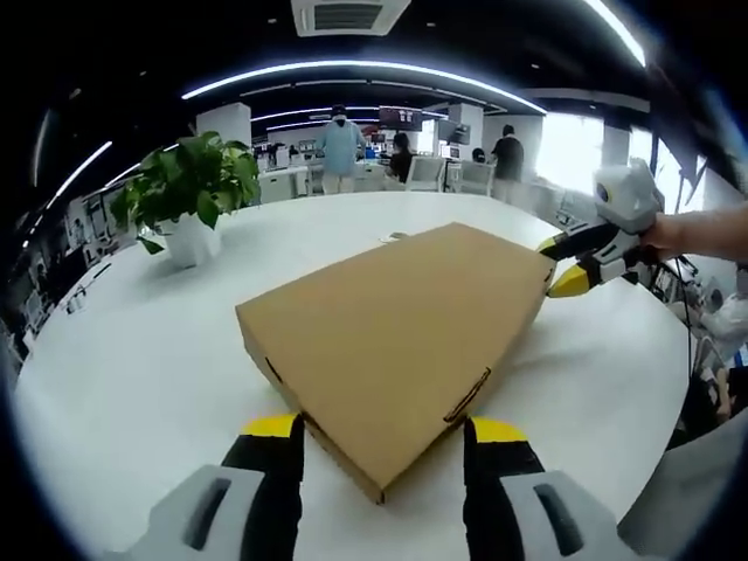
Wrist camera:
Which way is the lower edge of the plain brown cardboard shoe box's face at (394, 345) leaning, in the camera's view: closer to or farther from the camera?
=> closer
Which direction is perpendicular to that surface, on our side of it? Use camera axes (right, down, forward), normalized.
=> [0.01, -0.85, -0.53]
